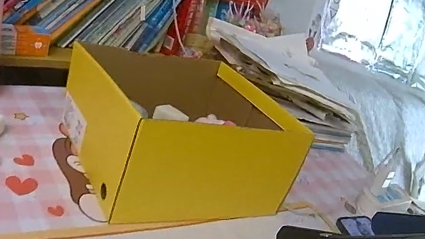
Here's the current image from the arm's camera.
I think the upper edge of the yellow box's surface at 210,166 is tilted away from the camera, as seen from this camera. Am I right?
no
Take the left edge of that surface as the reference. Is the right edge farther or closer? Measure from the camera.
farther
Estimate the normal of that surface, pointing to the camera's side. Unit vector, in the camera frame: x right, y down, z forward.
x=0.51, y=0.49, z=-0.71
